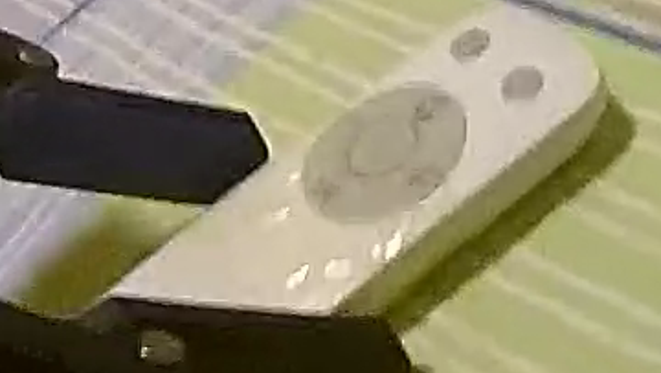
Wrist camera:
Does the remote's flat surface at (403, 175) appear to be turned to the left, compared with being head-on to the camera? yes
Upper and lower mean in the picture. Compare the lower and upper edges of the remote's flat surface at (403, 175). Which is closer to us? the lower edge
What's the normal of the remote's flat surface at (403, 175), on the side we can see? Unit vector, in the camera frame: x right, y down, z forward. [-0.40, -0.65, -0.64]
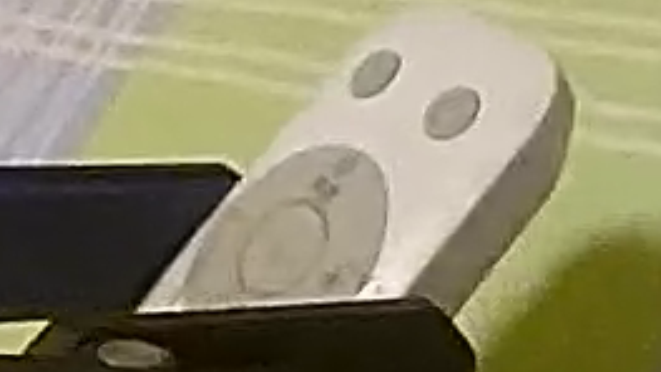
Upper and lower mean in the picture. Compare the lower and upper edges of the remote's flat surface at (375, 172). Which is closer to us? the lower edge
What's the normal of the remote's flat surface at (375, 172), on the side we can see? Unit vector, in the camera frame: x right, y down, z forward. [-0.50, -0.59, -0.63]
